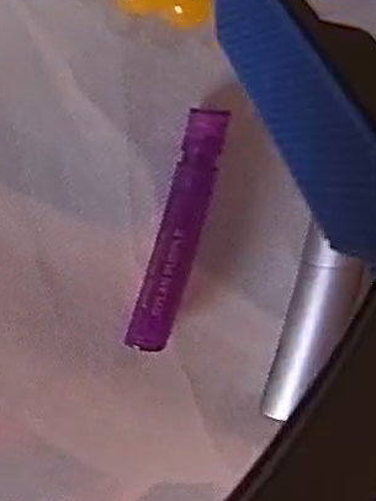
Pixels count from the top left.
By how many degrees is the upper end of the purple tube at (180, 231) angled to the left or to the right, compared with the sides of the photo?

Right by 16°

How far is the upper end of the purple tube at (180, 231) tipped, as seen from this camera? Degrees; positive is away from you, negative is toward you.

-5

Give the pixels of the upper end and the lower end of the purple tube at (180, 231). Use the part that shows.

(210, 109) and (143, 350)

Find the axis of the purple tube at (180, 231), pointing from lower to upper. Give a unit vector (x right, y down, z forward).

(0.21, -0.97, -0.12)

